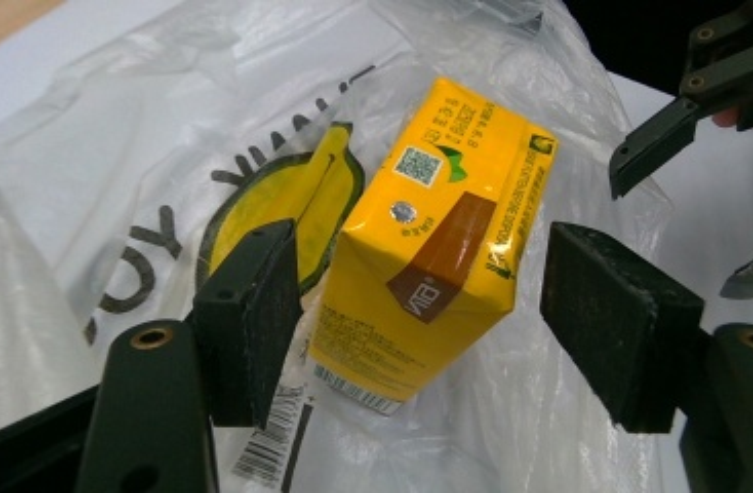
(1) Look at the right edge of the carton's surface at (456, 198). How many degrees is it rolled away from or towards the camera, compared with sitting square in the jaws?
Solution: 10 degrees away
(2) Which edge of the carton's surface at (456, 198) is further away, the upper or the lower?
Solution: Upper
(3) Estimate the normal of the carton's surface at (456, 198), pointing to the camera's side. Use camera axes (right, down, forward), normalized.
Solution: x=0.18, y=-0.49, z=-0.85
